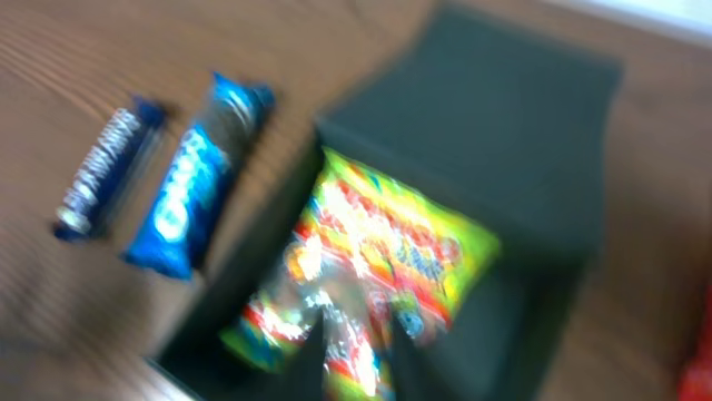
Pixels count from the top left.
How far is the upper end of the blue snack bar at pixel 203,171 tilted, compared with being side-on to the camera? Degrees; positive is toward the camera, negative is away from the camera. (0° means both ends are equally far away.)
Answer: -12
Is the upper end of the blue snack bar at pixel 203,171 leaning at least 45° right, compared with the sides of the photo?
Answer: no
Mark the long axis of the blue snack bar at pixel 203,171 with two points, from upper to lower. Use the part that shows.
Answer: 249,76 and 156,272
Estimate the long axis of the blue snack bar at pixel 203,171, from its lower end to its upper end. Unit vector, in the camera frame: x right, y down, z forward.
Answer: (0.31, -0.91, 0.27)
